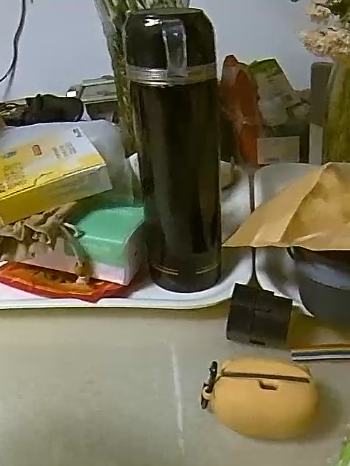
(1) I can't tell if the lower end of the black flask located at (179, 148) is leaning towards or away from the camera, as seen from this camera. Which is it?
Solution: away from the camera
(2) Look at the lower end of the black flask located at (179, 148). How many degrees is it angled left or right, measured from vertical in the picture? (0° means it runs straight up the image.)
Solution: 3 degrees right
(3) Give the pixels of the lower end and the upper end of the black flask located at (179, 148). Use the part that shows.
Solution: (184, 292) and (169, 9)
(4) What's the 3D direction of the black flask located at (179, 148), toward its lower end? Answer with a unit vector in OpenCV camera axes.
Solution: (0.03, 0.84, 0.55)
